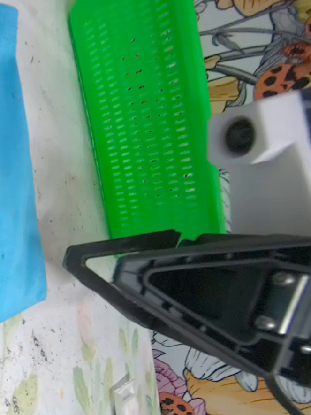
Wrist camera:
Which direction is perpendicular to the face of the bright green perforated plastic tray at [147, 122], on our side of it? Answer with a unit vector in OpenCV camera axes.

[-0.36, 0.19, -0.92]

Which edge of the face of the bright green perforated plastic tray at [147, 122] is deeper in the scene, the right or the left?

left

